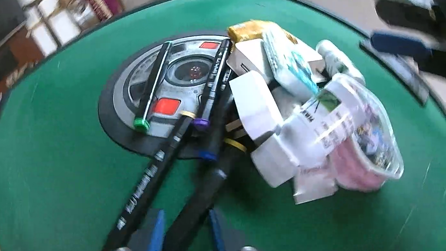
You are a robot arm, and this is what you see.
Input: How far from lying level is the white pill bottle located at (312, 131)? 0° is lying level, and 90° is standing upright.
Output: 35°.
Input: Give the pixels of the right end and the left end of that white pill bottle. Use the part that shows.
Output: (359, 85) and (261, 175)
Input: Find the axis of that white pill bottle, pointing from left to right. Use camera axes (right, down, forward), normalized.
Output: [0.70, -0.68, -0.22]
